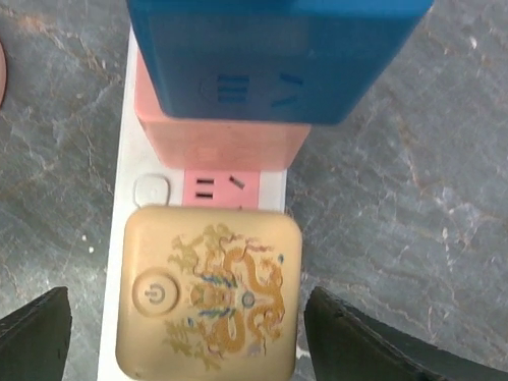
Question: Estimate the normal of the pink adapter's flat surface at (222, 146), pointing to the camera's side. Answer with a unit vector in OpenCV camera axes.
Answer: (-0.03, 0.97, -0.22)

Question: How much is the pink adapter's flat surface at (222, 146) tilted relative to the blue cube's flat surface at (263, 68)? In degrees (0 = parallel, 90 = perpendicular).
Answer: 2 degrees

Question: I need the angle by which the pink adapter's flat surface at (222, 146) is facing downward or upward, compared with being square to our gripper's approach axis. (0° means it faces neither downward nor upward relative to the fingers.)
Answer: 34 degrees downward

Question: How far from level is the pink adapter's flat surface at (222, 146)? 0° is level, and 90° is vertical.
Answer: 89 degrees

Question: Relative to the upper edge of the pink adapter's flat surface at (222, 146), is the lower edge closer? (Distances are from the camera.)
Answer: No

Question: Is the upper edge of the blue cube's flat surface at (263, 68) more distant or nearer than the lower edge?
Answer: Nearer

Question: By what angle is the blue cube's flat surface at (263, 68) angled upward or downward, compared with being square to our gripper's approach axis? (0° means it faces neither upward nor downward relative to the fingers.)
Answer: 31 degrees downward

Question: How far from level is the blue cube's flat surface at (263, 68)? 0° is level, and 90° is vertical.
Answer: 87 degrees

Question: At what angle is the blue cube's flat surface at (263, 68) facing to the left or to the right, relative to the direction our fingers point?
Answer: 4 degrees to the left

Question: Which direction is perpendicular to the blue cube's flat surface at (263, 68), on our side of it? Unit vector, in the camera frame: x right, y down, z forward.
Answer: (-0.03, 0.96, -0.27)

